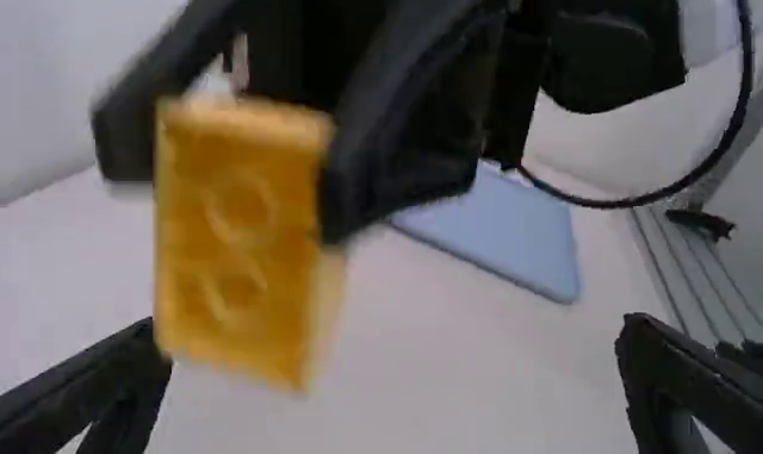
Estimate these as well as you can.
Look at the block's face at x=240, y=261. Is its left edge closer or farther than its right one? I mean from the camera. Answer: farther
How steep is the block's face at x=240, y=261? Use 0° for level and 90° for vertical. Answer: 76°
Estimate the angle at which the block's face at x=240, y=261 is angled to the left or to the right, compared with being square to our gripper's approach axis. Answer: 8° to the left
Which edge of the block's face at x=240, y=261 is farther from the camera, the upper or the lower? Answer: the lower edge
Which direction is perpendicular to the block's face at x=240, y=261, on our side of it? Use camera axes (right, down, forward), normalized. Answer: x=-0.17, y=0.29, z=-0.94
